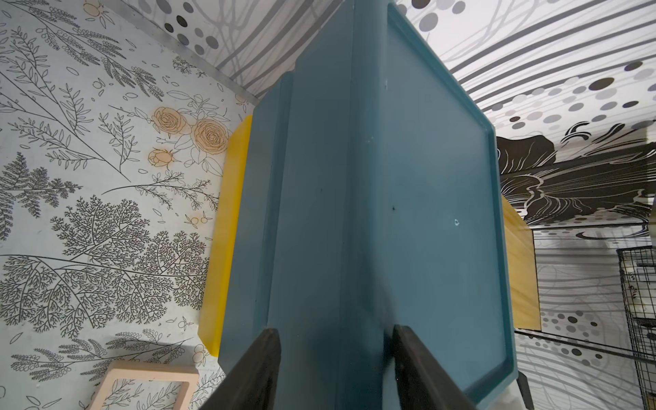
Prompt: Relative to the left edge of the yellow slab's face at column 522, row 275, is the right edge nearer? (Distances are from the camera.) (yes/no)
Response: No.

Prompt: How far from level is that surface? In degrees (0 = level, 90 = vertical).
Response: 2°.

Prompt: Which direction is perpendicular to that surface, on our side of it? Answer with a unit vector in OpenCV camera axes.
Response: [0.61, -0.13, -0.78]

